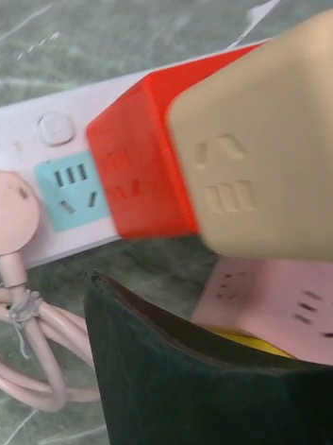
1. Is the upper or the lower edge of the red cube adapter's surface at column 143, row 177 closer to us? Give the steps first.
Normal (right, down, forward): (-0.83, 0.30, -0.48)
Result: upper
